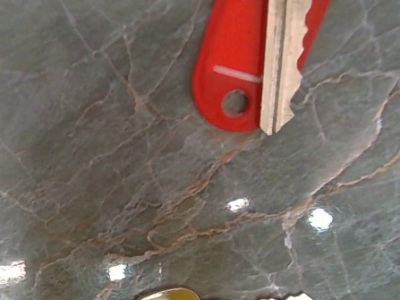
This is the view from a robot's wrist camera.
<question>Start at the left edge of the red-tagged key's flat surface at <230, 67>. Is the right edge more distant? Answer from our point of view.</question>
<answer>Yes</answer>
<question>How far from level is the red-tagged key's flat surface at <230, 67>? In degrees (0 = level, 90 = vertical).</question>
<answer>5 degrees</answer>
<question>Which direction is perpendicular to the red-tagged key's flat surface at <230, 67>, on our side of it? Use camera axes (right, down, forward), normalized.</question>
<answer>x=0.12, y=0.25, z=-0.96</answer>
